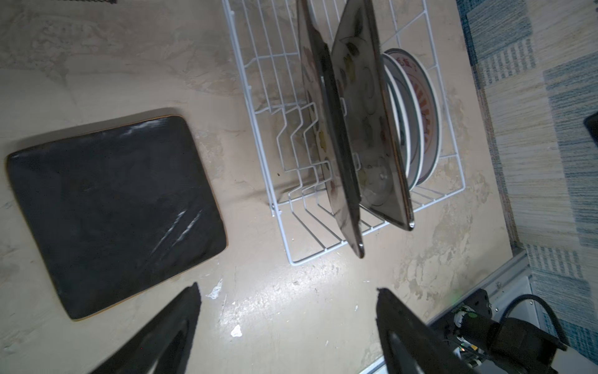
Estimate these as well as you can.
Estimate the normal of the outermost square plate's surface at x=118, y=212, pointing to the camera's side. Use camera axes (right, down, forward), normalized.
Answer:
(0.39, -0.02, -0.92)
